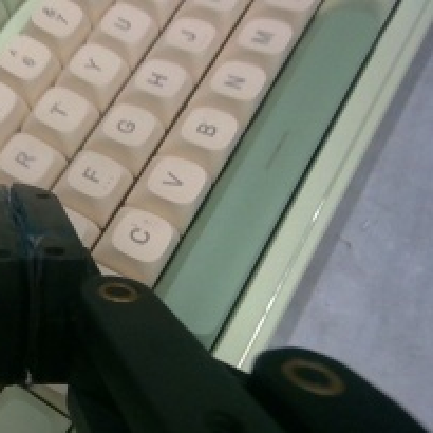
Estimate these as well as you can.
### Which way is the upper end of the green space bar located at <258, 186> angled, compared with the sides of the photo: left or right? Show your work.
Ends: upper <365, 2>; lower <176, 330>
Result: right

